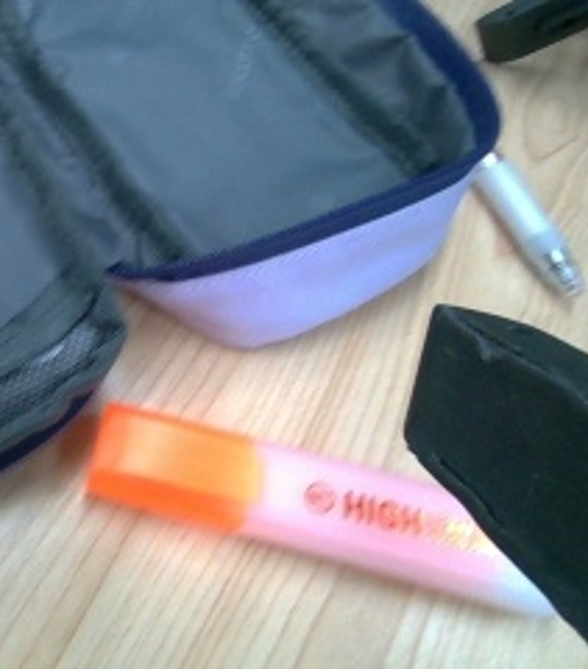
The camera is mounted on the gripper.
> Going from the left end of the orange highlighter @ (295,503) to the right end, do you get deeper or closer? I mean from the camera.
Deeper.
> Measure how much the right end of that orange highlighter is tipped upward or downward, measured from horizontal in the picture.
Down by 16 degrees.
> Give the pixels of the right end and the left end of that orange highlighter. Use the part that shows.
(558,579) and (95,444)
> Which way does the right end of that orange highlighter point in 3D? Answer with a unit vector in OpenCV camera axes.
x=0.92, y=0.27, z=0.28
